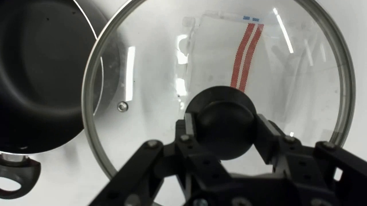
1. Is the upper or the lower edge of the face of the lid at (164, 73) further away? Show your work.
Normal (right, down, forward): [-0.06, 0.29, -0.96]
Result: Lower
